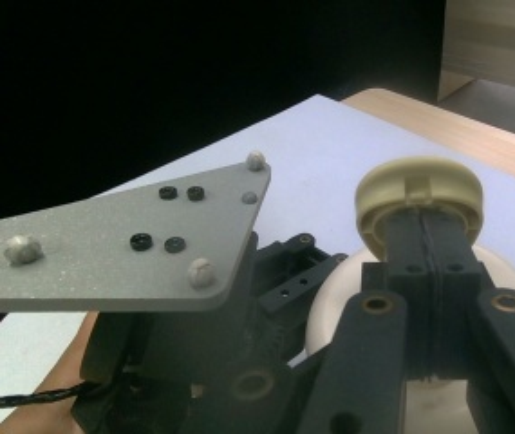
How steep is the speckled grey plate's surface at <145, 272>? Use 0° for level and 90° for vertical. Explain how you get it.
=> Normal (right, down, forward): [-0.01, -0.82, -0.57]
Up: [-0.28, -0.74, -0.61]
Result: 16°.
